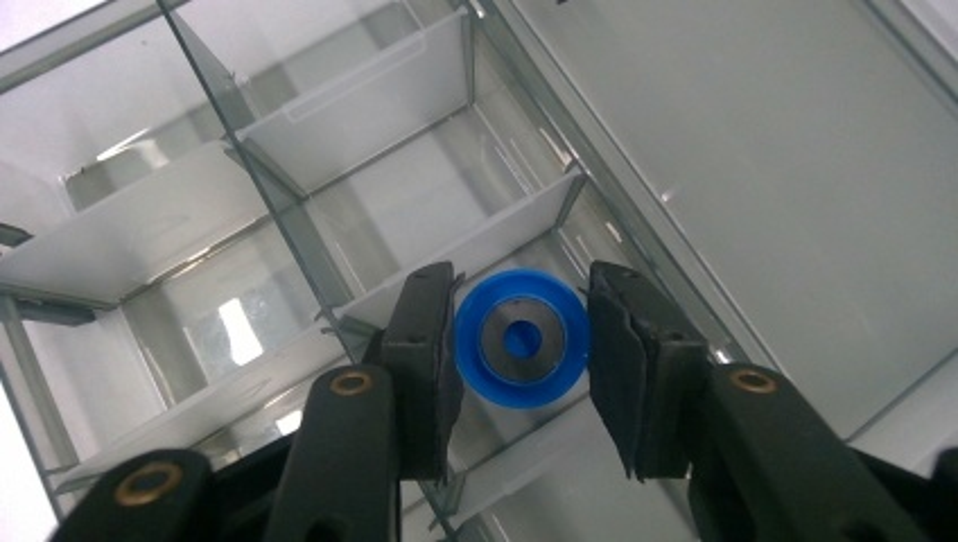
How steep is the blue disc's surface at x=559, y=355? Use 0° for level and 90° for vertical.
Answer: 12°
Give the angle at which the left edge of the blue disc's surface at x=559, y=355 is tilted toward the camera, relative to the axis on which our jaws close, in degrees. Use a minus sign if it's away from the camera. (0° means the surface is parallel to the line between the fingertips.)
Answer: -3
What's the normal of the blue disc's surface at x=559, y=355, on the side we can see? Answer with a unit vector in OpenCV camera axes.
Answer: [-0.05, 0.01, -1.00]
